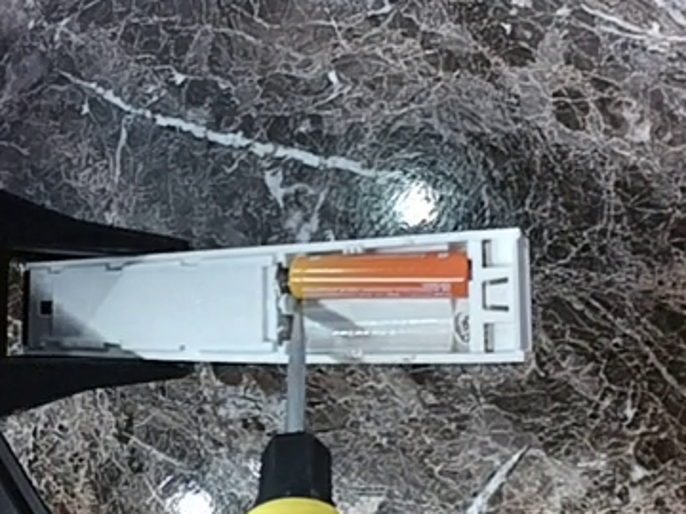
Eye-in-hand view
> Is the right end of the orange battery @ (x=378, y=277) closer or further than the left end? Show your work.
Ends: right (x=468, y=275); left (x=288, y=277)
Axis, left to right (right, down, forward): (0.93, -0.02, -0.36)
Result: closer
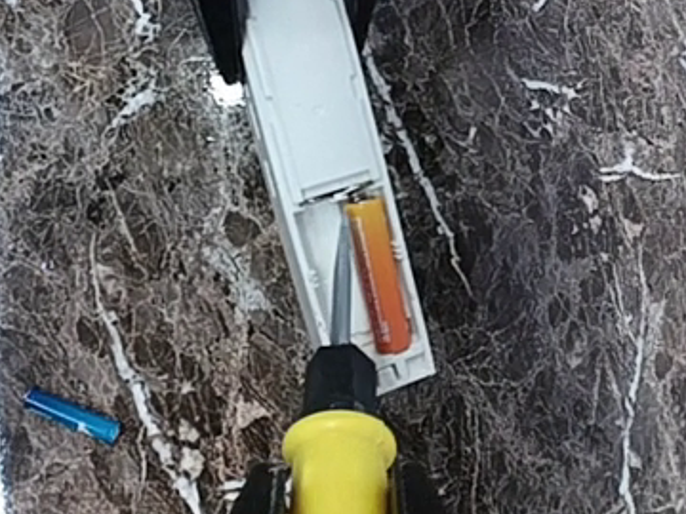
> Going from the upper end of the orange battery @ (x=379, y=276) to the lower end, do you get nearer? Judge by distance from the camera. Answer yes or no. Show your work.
Ends: lower (x=397, y=353); upper (x=361, y=199)
Axis, upper to lower (right, down, forward): (0.23, 0.94, 0.26)
Result: no
